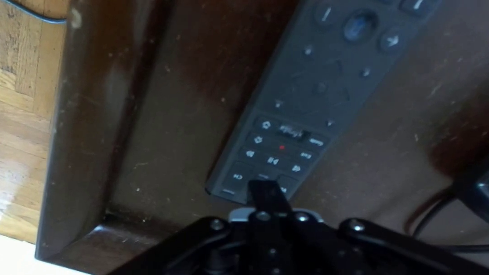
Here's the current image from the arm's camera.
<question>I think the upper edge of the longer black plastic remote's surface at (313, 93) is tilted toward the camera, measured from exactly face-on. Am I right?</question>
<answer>Yes.</answer>
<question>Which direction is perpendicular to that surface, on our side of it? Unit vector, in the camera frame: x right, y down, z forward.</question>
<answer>[0.05, 0.57, -0.82]</answer>
